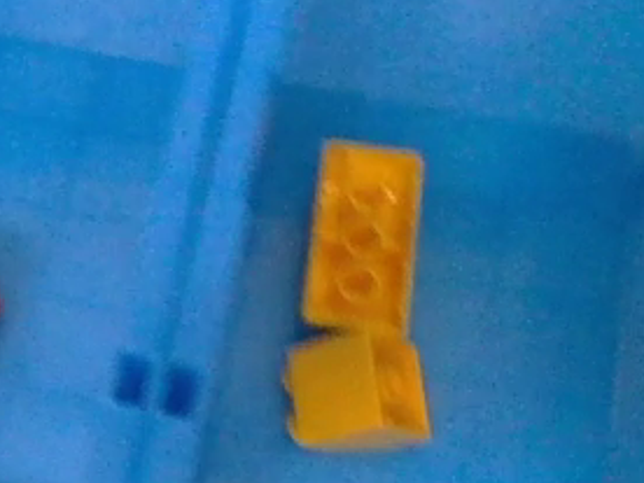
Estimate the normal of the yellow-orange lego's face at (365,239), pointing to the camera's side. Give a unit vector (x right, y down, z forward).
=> (0.12, -0.43, -0.90)
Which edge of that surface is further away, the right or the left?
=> The right edge.
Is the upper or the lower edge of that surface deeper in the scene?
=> The upper edge.
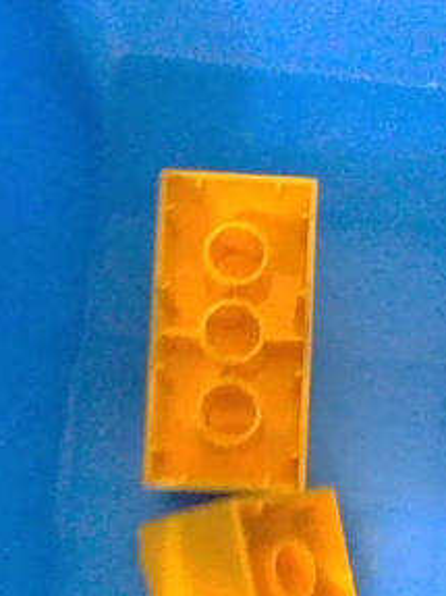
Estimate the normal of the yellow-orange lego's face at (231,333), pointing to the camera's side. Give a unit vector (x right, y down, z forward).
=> (-0.06, -0.31, -0.95)
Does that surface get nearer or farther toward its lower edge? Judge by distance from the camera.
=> Nearer.
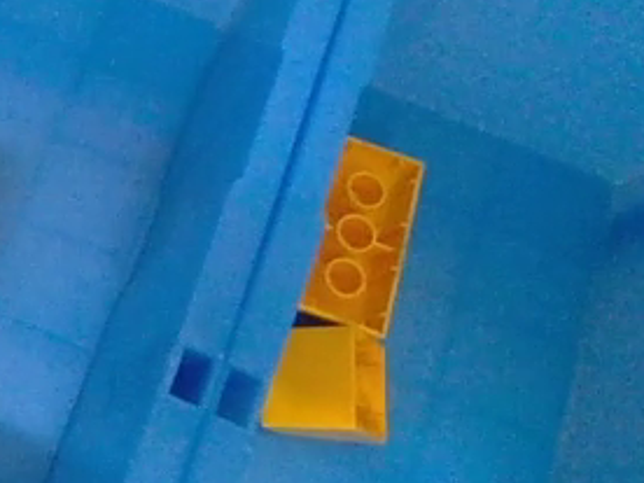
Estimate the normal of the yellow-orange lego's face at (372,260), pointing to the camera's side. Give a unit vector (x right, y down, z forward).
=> (0.37, -0.31, -0.88)
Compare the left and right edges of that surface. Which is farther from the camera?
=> The right edge.
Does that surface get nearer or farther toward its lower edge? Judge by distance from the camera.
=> Nearer.
